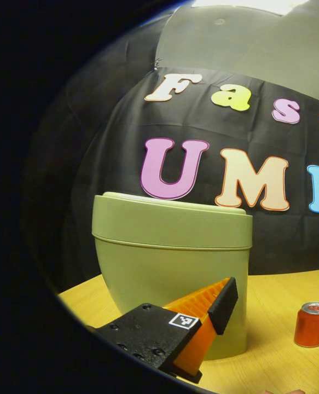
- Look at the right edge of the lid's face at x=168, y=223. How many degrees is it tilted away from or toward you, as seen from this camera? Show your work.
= Normal (right, down, forward): [-0.14, -0.09, -0.99]
Result: 5 degrees toward me
